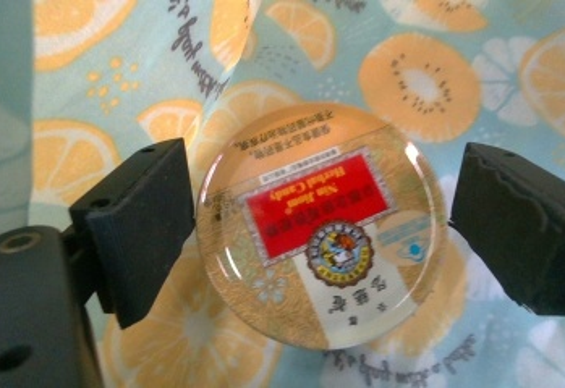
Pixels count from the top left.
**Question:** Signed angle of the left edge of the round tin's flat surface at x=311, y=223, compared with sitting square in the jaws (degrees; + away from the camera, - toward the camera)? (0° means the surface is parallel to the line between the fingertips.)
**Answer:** 0

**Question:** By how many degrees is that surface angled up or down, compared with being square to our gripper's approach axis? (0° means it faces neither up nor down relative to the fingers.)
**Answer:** 30° up

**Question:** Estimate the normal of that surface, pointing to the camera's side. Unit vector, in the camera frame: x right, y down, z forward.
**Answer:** (-0.04, -0.21, -0.98)

